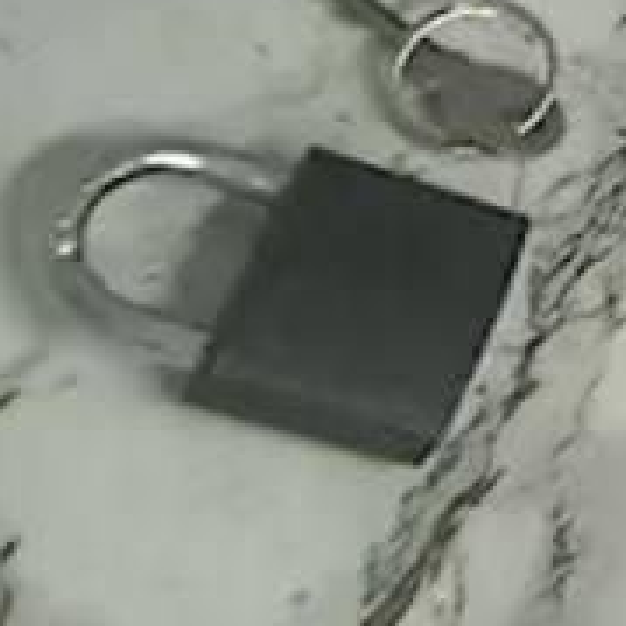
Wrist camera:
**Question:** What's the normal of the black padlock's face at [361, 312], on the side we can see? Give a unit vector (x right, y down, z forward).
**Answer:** (0.21, -0.41, -0.89)

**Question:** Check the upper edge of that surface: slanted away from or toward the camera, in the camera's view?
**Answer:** Away from the camera.

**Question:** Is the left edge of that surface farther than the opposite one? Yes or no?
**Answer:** No.

